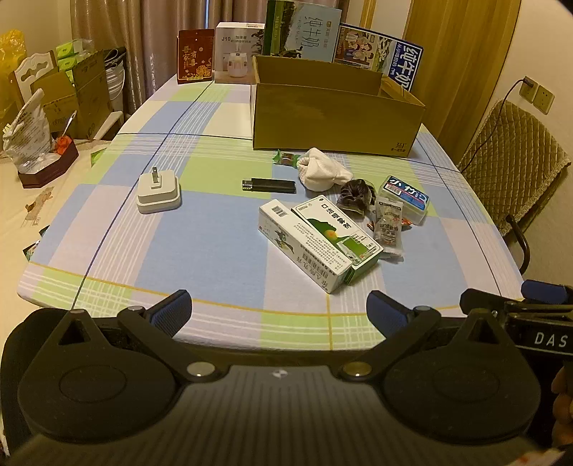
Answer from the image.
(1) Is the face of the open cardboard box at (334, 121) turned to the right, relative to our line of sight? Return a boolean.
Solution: true
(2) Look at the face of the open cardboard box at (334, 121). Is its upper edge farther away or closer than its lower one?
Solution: closer
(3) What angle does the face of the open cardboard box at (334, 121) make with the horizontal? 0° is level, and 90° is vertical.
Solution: 89°
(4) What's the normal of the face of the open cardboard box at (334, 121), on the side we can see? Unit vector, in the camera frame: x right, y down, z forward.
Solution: (0.14, 0.78, -0.61)
